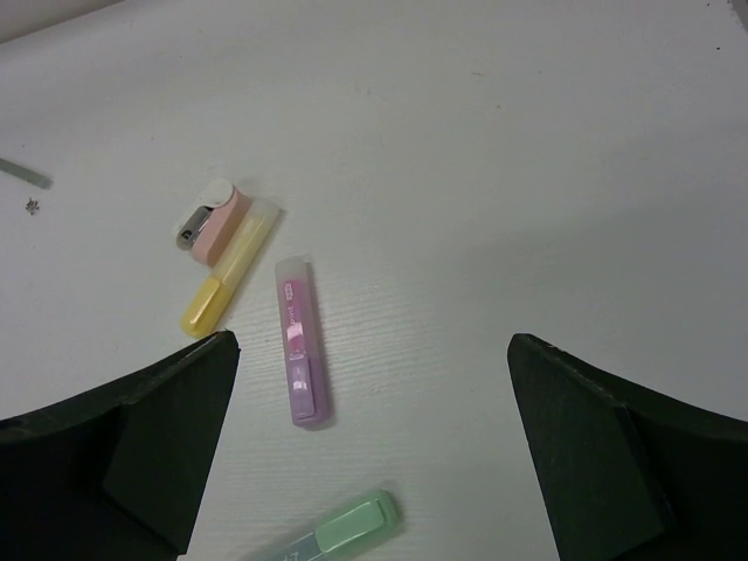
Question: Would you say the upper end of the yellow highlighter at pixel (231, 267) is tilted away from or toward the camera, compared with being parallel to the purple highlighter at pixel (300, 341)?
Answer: Toward.

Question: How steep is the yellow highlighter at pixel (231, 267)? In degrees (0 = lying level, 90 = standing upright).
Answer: 3 degrees.

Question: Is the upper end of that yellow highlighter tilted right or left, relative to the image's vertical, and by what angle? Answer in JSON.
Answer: {"direction": "right", "degrees": 31}

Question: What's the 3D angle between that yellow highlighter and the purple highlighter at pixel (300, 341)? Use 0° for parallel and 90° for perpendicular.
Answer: 38 degrees.

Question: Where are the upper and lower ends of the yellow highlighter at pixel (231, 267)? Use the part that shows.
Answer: (270, 202) and (190, 335)

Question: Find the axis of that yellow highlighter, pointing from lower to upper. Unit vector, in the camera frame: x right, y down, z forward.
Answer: (0.44, -0.86, 0.25)

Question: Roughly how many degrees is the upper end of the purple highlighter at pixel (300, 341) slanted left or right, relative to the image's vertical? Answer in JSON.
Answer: {"direction": "left", "degrees": 7}

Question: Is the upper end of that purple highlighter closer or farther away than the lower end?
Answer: Farther away.

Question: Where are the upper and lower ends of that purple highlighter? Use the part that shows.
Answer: (290, 257) and (311, 427)

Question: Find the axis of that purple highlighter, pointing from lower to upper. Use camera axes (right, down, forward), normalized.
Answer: (-0.18, -0.90, 0.41)

